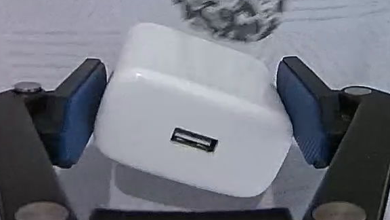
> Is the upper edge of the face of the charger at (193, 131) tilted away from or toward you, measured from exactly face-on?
toward
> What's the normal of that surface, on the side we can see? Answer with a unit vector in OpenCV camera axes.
(-0.05, 0.42, -0.90)
